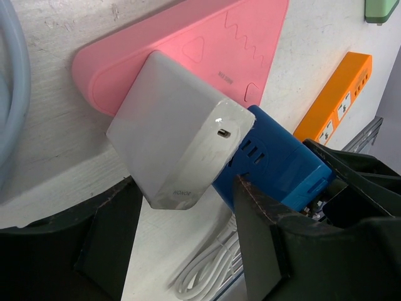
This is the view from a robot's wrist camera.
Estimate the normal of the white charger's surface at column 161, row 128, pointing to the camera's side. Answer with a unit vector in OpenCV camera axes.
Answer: x=-0.55, y=-0.08, z=-0.83
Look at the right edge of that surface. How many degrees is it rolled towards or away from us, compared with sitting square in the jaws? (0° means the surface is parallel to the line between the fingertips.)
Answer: Towards by 34 degrees.
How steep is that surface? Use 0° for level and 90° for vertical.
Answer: 81 degrees.
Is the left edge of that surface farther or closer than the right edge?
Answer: Farther.
